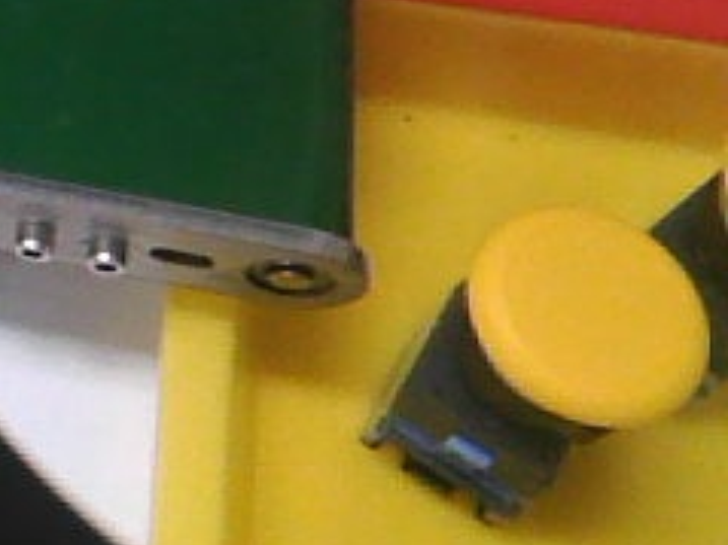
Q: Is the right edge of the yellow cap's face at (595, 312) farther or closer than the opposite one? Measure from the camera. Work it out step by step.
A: Normal (right, down, forward): [0.26, -0.34, -0.90]
Result: Farther.
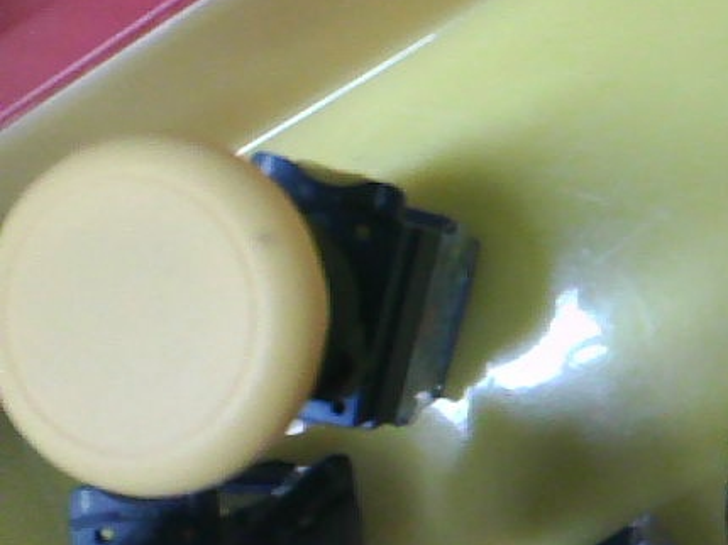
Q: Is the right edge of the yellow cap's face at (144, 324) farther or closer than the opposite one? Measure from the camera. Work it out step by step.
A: Normal (right, down, forward): [-0.35, 0.00, -0.94]
Result: Closer.
